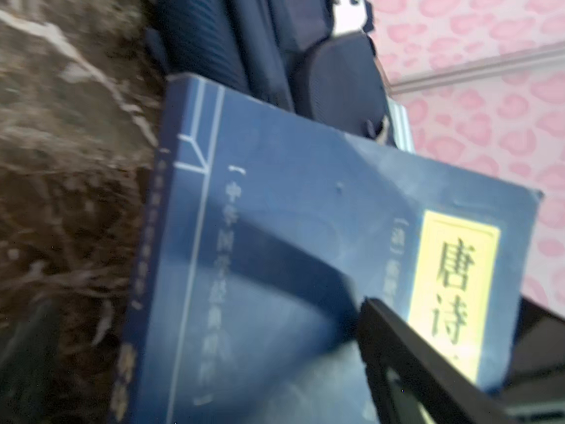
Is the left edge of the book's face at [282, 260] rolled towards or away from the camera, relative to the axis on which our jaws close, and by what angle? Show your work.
Normal (right, down, forward): [0.56, 0.24, -0.79]
Line between the fingertips: [0.97, -0.03, 0.23]
Result: Towards by 21 degrees
